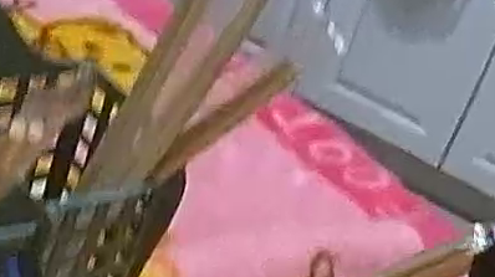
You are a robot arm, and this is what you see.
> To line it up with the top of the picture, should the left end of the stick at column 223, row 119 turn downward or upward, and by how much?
turn it up by 37 degrees
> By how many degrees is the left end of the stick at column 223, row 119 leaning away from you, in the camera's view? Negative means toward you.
17
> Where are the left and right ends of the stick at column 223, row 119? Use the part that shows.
column 150, row 174 and column 294, row 63
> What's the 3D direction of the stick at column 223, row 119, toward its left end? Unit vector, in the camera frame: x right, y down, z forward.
(-0.78, 0.57, 0.27)
